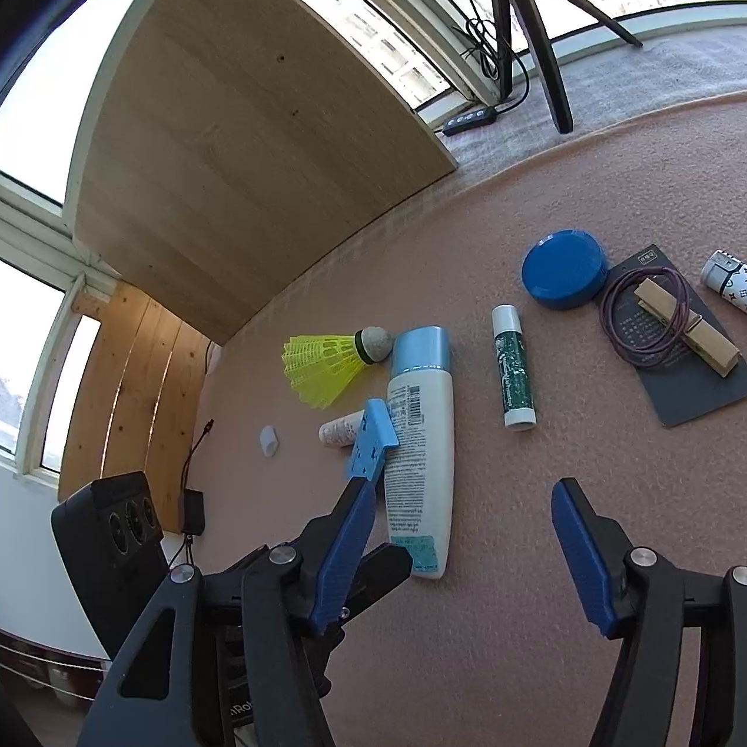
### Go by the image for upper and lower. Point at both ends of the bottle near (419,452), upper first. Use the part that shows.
(422,326) and (420,578)

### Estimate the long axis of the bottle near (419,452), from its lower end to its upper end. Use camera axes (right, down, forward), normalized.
(0.07, -0.94, 0.35)

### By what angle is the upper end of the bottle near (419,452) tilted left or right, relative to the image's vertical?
right by 1°

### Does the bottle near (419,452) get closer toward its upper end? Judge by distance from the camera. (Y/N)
N

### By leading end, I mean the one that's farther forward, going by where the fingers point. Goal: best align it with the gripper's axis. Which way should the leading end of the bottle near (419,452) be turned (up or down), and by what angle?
turn it down by 57°

